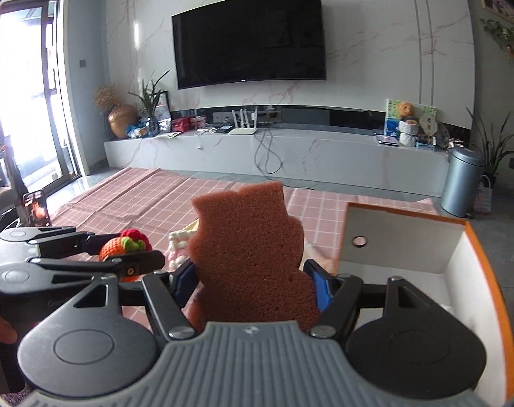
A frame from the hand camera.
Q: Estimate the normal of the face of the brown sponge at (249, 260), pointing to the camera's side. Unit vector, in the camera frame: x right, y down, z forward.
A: [-0.04, -0.48, -0.88]
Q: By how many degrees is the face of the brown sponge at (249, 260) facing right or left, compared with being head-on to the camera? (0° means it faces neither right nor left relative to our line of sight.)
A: 4 deg left
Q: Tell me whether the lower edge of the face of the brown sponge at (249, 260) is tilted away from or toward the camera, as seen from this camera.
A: toward
